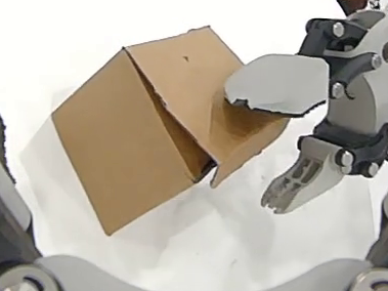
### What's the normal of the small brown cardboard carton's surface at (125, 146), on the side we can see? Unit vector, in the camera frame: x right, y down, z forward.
[-0.54, 0.28, -0.79]

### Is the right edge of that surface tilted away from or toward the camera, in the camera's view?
toward

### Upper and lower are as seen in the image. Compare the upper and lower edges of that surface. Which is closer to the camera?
upper

